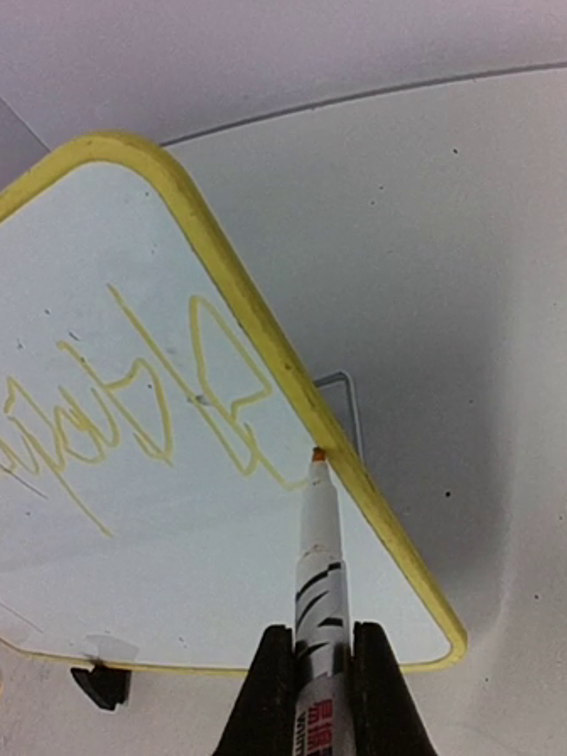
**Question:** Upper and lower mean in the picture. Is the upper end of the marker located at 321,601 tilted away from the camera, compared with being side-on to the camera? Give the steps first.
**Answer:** Ends: upper 319,448; lower 324,755
Axis, lower to upper (right, down, forward): (0.05, -0.43, 0.90)
Result: Yep

